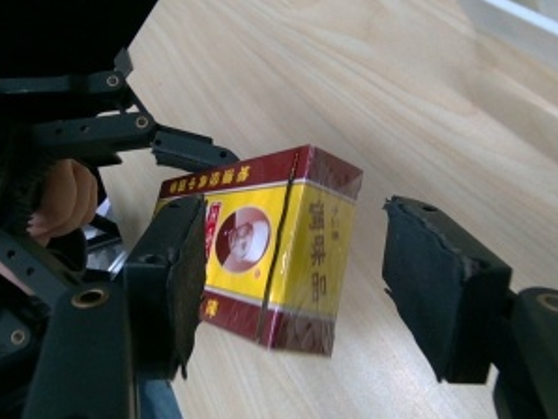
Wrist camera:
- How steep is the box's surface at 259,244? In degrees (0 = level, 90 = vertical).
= 12°
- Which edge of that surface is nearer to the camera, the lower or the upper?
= Lower
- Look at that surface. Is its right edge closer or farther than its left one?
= Closer
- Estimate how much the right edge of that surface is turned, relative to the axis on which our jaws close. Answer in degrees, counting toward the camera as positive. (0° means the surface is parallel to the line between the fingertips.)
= 51
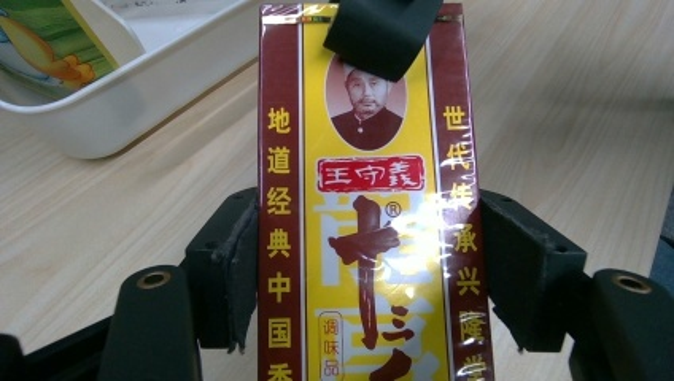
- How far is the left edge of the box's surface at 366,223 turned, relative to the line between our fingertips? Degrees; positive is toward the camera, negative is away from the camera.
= 2
